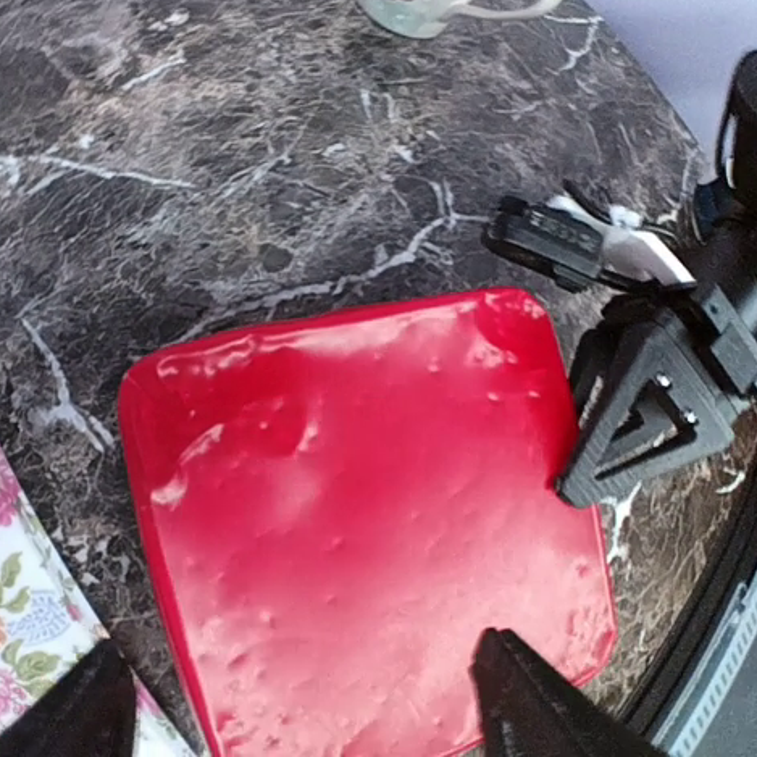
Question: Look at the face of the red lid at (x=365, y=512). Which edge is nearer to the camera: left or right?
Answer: left

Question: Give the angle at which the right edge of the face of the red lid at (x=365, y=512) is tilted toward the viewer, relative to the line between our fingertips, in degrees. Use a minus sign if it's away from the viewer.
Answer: -15

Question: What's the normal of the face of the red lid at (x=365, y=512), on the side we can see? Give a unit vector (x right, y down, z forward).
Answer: x=0.39, y=-0.16, z=-0.91

